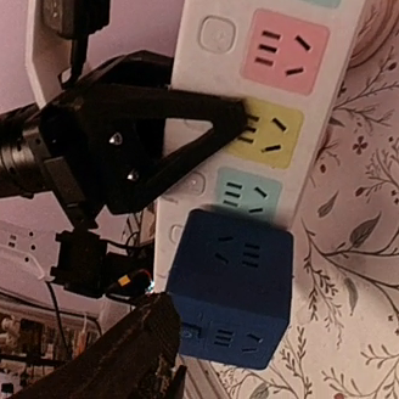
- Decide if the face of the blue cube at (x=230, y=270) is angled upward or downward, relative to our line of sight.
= up
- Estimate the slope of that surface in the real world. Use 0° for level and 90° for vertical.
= 71°
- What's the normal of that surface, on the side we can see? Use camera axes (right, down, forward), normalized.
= [0.11, -0.73, -0.68]
